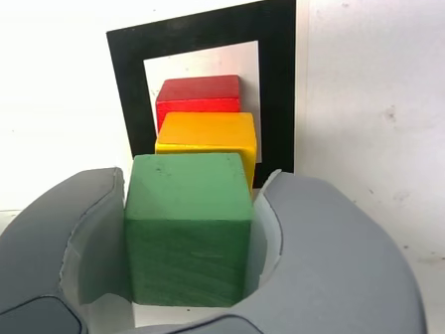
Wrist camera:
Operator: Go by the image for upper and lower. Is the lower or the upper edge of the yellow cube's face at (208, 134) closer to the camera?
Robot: lower
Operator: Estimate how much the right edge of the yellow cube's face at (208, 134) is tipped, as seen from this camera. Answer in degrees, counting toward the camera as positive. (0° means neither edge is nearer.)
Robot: -1
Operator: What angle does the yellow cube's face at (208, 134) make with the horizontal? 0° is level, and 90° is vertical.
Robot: 89 degrees
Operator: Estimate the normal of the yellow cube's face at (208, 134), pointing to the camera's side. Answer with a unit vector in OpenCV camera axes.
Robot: x=0.03, y=-0.90, z=-0.43
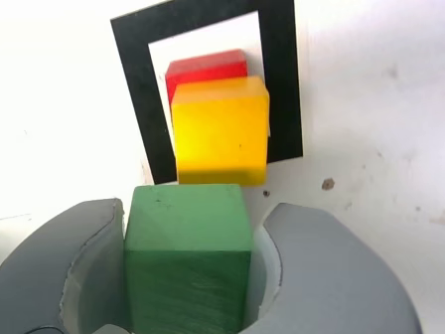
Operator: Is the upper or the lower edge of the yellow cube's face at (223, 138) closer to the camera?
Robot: upper
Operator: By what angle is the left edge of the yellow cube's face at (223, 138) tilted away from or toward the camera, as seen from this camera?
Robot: 3 degrees toward
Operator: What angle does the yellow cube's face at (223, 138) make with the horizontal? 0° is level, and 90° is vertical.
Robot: 2 degrees
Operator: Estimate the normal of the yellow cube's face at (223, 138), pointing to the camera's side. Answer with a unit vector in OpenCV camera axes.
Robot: x=0.04, y=0.35, z=-0.94
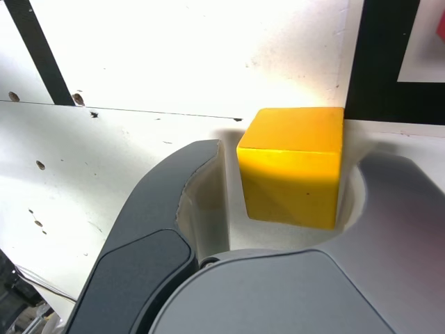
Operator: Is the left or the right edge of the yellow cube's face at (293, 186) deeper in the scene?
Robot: left
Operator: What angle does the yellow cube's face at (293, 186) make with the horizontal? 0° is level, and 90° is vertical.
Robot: 4 degrees
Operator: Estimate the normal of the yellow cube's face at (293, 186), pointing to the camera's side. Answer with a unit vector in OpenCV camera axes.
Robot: x=-0.36, y=0.52, z=-0.78
